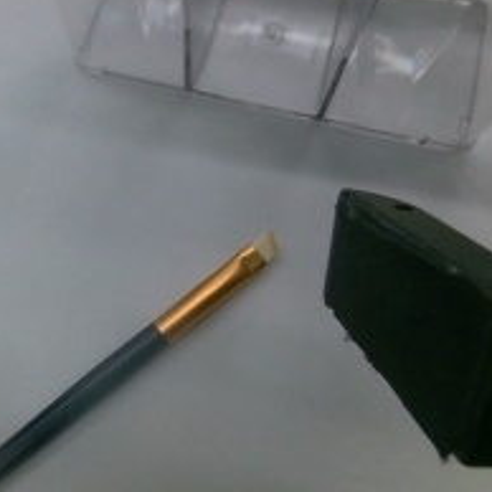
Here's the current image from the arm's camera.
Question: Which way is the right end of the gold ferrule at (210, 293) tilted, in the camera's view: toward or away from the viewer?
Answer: away from the viewer

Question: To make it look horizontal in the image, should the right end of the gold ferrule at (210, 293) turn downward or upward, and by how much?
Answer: turn it downward by 39°

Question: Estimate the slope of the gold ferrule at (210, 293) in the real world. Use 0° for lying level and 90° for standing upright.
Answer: 1°

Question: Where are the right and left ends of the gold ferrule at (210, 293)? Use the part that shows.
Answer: (259, 253) and (161, 333)

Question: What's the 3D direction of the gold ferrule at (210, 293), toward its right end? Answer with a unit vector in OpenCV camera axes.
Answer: [0.73, -0.62, 0.29]

